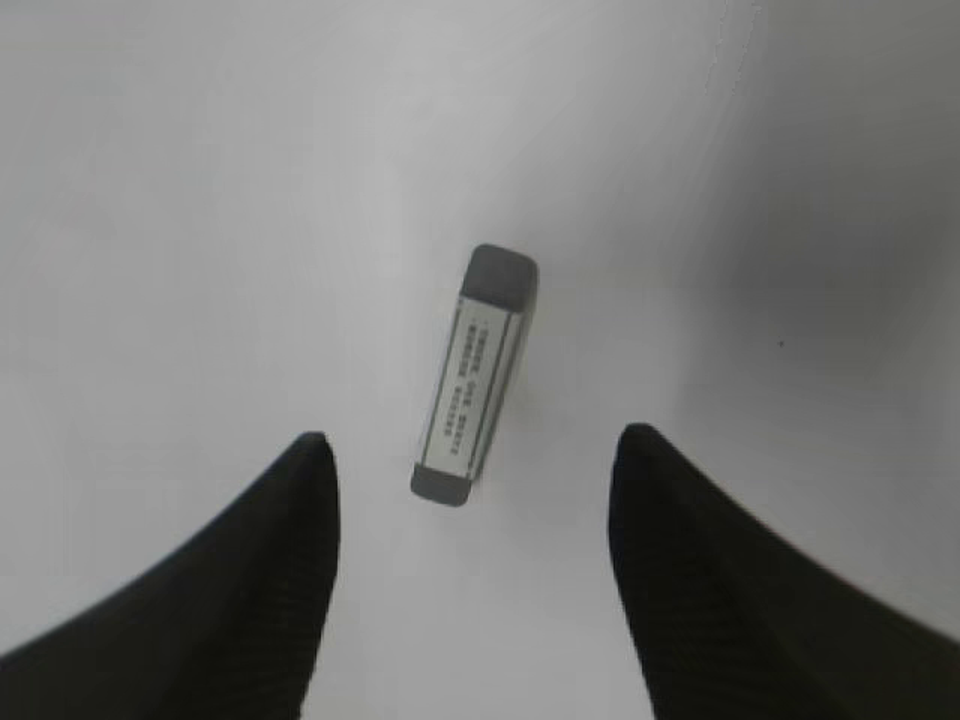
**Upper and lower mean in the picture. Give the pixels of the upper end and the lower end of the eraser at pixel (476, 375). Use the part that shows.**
(513, 251) and (439, 502)

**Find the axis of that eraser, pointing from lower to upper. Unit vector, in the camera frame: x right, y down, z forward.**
[0.27, -0.91, -0.32]

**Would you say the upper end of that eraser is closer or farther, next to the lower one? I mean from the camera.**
Closer.

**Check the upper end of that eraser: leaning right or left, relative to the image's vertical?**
Right.

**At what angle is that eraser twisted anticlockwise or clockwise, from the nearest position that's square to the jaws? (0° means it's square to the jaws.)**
Clockwise by 16 degrees.

